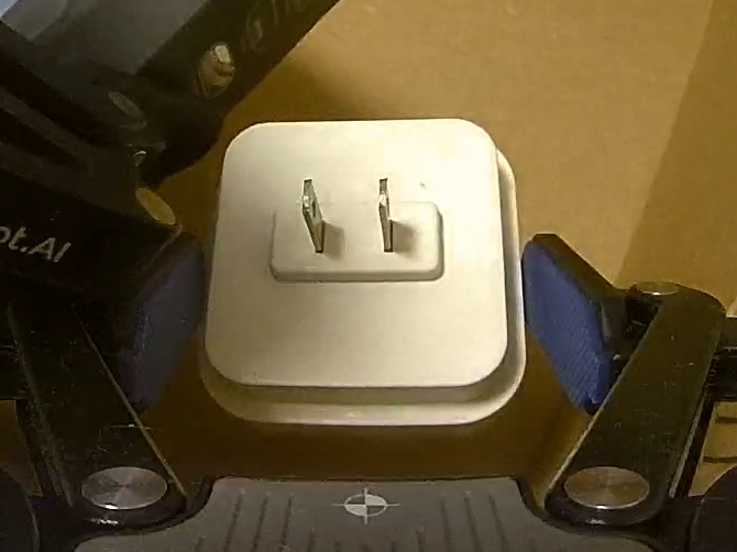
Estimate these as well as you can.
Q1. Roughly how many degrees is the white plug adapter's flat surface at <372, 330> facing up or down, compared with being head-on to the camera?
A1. 16° up

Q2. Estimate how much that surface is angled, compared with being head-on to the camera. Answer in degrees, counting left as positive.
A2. 4

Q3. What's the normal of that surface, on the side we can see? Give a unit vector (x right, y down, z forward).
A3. [-0.08, -0.34, -0.94]

